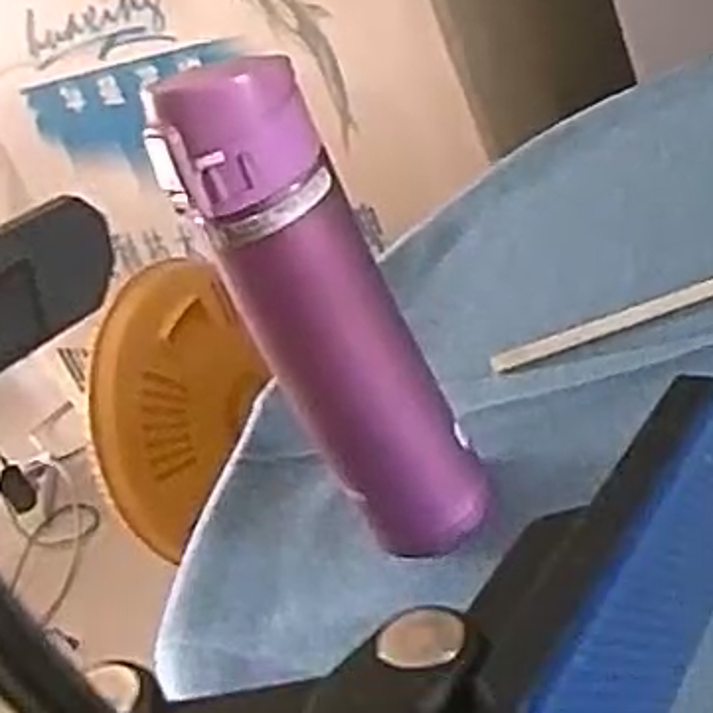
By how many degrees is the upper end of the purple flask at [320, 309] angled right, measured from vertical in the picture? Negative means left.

-26

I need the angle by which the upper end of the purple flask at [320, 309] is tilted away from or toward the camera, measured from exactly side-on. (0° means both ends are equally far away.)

toward the camera by 27 degrees

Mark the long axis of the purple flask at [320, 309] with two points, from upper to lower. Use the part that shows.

[210, 57] and [455, 549]

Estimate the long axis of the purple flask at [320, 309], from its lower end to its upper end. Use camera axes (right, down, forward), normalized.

(-0.41, -0.78, -0.47)

